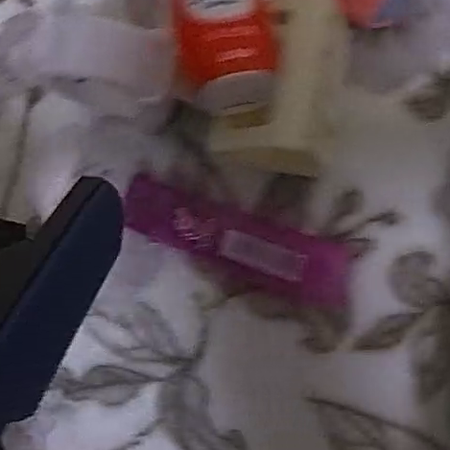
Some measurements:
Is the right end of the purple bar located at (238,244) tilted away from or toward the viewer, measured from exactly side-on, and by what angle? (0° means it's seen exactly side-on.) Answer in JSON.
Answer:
{"direction": "toward", "degrees": 26}
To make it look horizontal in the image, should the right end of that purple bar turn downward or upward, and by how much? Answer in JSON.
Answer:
{"turn": "up", "degrees": 23}
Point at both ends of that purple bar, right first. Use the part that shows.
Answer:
(354,288) and (124,192)
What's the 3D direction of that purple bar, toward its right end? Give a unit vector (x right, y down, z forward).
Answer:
[0.83, 0.34, -0.45]
